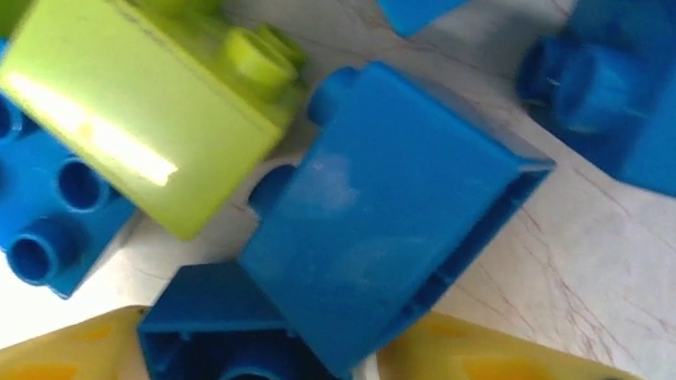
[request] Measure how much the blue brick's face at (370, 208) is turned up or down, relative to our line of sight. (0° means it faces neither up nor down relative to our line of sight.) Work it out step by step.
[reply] Normal (right, down, forward): [-0.33, 0.18, -0.93]
Result: Down by 12°
